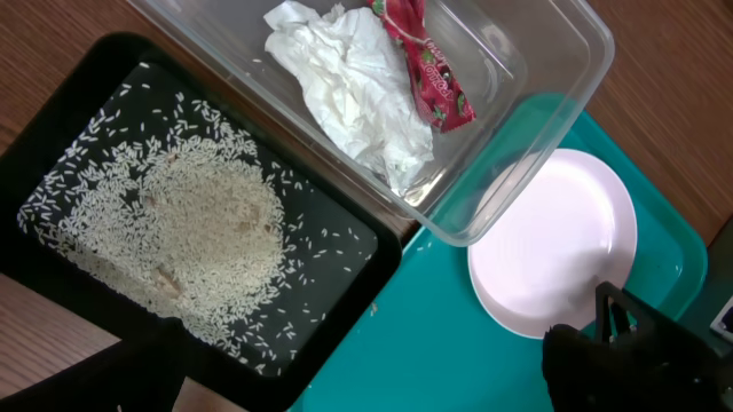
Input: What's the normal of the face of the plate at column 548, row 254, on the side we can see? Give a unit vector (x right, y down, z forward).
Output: [0.18, 0.11, -0.98]
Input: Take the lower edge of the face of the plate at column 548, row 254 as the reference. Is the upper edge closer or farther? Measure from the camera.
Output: Closer
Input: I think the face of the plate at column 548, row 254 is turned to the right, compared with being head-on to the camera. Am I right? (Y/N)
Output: Y
